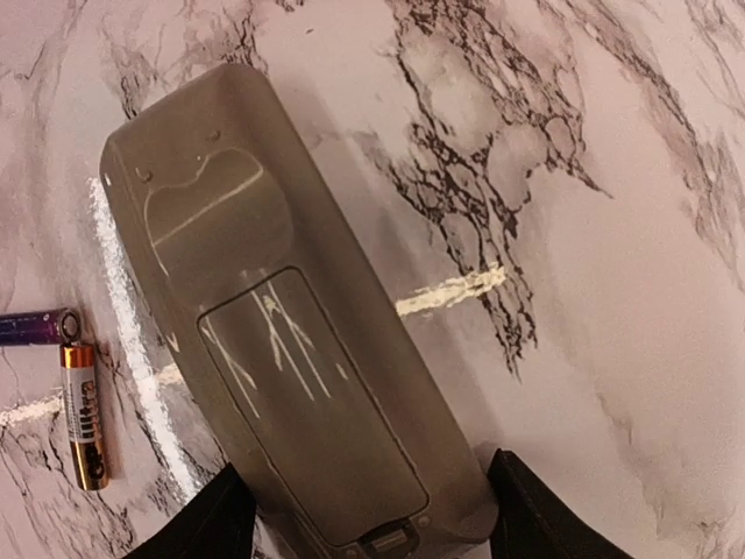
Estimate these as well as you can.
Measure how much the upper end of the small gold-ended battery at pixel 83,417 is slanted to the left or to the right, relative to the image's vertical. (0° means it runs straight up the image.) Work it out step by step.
Ends: upper 74,344; lower 97,489
Result: to the left by 9°
